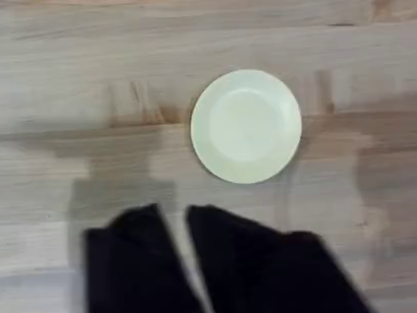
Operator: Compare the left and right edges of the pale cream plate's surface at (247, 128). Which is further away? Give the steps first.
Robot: Normal (right, down, forward): [0.34, 0.00, -0.94]
Result: Right
